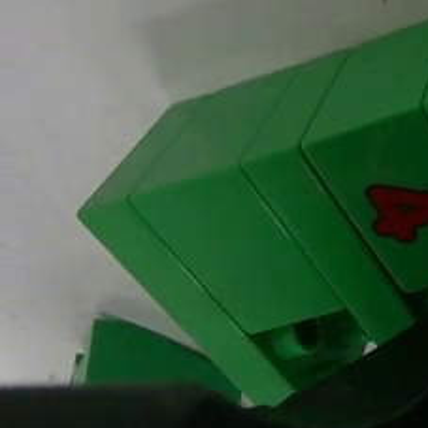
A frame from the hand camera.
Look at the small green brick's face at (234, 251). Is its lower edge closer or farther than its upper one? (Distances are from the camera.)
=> Farther
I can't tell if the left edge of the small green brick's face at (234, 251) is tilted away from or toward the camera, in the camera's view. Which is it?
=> Away from the camera
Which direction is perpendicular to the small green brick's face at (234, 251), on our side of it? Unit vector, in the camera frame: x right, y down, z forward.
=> x=-0.39, y=0.60, z=-0.70
